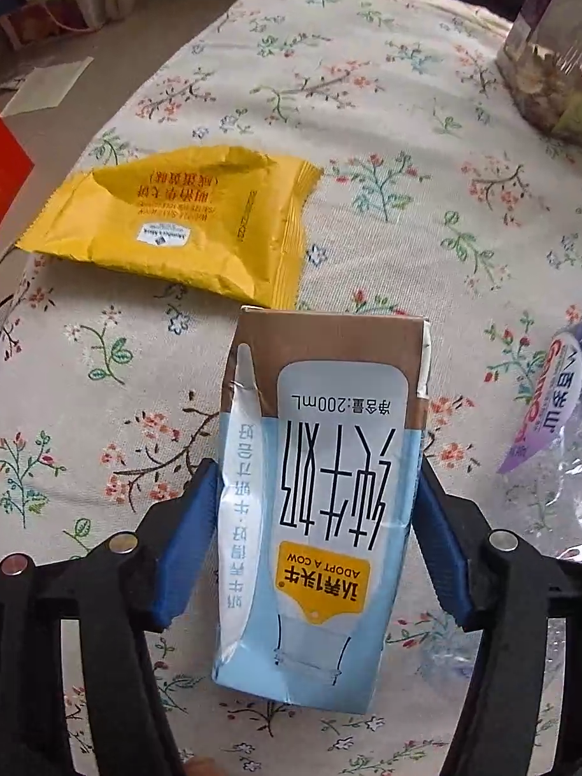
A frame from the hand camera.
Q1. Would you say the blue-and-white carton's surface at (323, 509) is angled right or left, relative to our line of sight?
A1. Left.

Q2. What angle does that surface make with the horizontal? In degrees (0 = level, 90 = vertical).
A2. 20°.

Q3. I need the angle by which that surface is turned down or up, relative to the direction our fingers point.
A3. 24° up.

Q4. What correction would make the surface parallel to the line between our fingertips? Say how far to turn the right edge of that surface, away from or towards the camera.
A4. Turn it 17° away from the camera.

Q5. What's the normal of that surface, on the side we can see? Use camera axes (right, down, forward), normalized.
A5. x=-0.34, y=-0.10, z=-0.94

